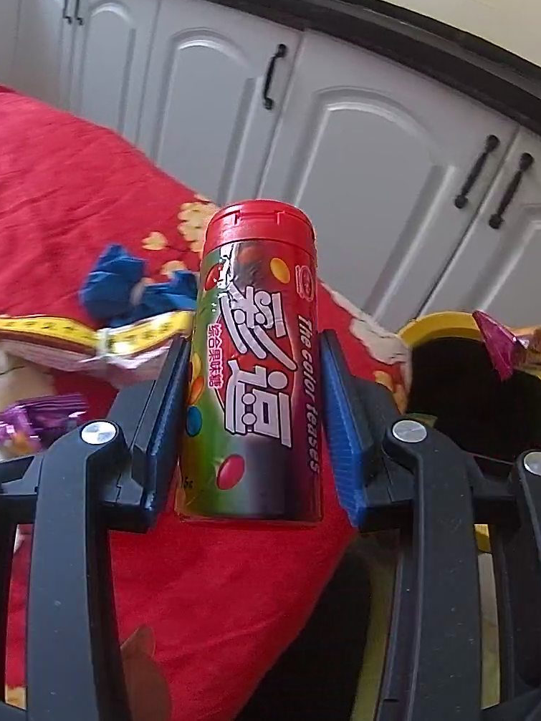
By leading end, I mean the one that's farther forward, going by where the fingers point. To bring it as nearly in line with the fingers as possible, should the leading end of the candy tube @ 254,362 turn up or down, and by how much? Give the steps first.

Ends: upper 260,199; lower 247,523
Axis, lower to upper (right, down, forward): x=0.02, y=-0.92, z=0.40
Fingers: x=-0.06, y=-0.50, z=0.86
Result: turn it down by 37 degrees

